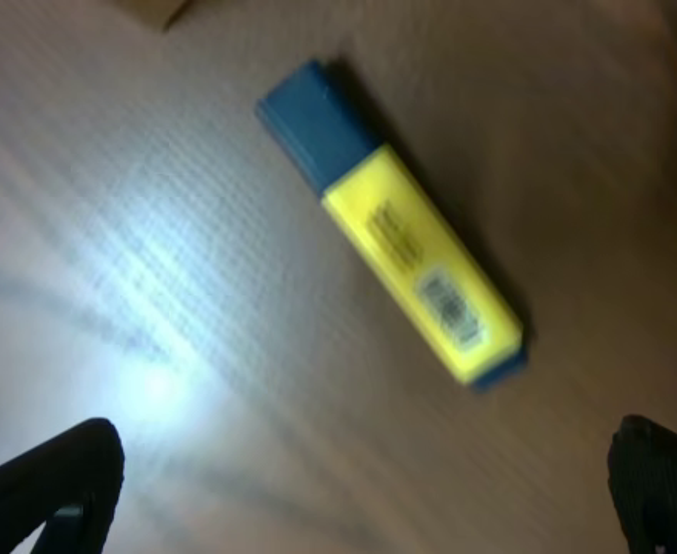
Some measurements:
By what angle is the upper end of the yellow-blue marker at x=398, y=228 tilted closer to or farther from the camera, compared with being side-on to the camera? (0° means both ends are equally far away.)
6° closer to the camera
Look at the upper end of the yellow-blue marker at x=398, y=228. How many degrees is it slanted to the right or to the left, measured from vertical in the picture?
36° to the left
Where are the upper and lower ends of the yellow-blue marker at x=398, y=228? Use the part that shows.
x=289, y=77 and x=505, y=376
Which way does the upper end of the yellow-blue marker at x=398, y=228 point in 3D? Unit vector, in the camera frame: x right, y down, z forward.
x=-0.60, y=-0.80, z=-0.10
